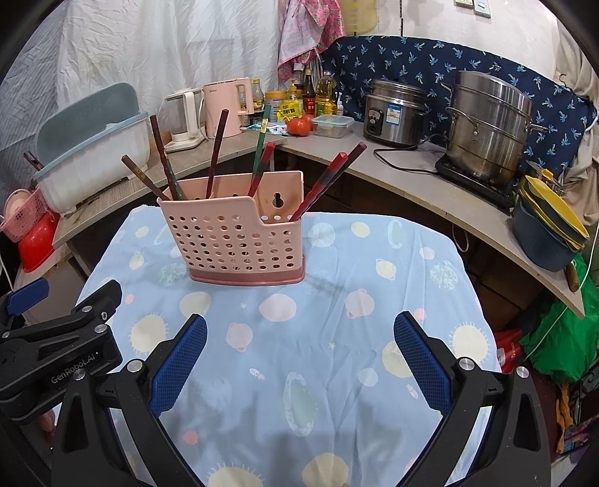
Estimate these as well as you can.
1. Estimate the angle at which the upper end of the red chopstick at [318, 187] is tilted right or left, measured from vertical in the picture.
Right by 38°.
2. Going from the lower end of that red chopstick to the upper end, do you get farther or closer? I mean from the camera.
Closer.
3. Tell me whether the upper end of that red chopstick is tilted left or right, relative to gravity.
Right.
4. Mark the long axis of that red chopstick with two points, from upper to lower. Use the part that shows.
[345, 153] and [291, 222]
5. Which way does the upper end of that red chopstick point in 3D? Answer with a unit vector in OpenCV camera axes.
x=0.38, y=-0.39, z=-0.84
